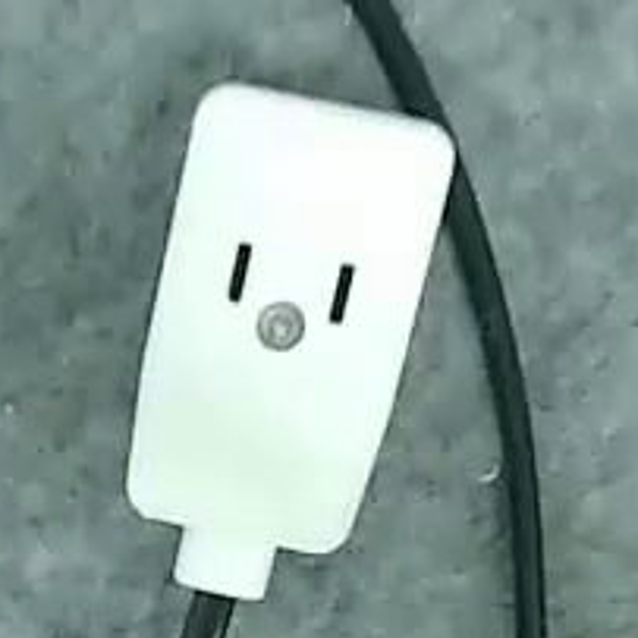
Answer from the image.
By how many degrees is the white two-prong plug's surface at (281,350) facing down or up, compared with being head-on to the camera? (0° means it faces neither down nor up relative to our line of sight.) up by 1 deg
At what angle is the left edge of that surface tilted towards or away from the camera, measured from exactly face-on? towards the camera by 2 deg
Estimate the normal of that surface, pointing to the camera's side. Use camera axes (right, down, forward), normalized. (0.06, -0.04, -1.00)
